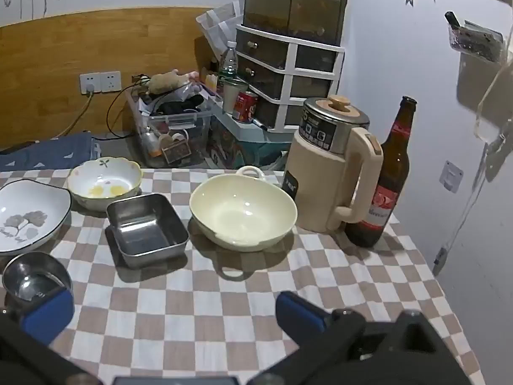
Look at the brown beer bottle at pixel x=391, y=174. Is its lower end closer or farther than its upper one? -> farther
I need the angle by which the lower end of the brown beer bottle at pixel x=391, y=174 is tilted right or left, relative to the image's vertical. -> 15° left
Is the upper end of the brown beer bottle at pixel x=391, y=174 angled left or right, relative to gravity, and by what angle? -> 6° left
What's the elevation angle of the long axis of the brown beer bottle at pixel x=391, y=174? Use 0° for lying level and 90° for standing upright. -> 79°
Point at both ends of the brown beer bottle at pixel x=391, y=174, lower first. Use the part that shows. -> x=366, y=249 and x=408, y=97
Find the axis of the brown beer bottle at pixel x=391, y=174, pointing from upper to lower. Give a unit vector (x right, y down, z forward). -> x=-0.16, y=0.91, z=0.38
